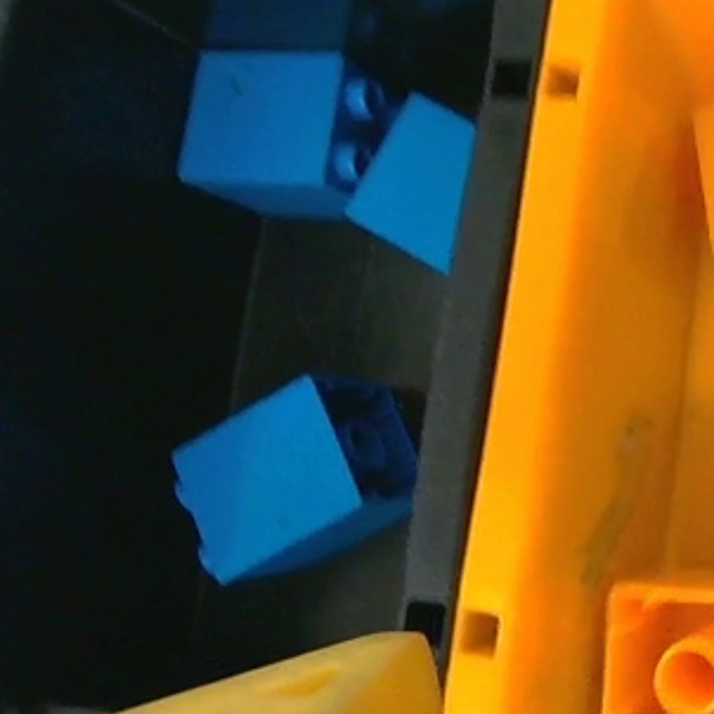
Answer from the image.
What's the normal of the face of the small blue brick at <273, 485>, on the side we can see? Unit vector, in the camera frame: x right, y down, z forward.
(-0.53, -0.12, -0.84)

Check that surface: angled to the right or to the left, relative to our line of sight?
left

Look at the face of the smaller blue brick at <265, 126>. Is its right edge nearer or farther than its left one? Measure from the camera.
nearer

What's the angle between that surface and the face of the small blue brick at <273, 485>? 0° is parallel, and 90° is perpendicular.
1°

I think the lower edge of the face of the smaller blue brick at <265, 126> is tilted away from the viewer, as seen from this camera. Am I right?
nope

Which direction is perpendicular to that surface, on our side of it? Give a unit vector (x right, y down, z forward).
(-0.53, -0.10, -0.84)

